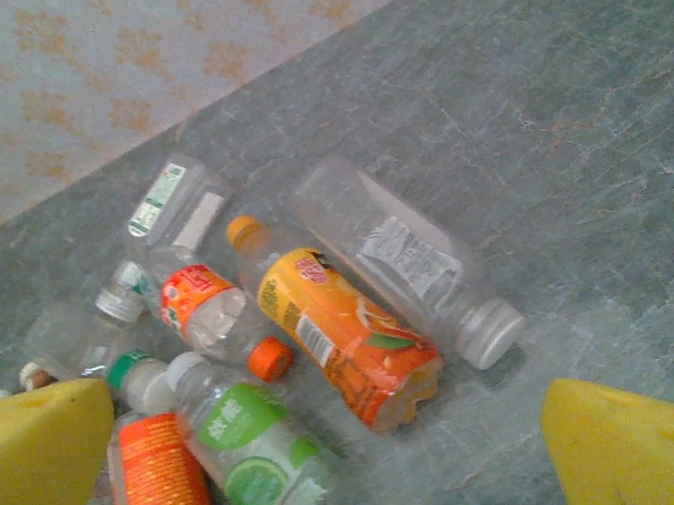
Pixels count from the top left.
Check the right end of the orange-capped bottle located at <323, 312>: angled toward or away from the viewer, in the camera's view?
Toward.

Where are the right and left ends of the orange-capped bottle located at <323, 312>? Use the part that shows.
<421, 409> and <231, 222>

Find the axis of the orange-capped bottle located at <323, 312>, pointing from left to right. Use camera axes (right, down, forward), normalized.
(0.63, 0.52, -0.57)

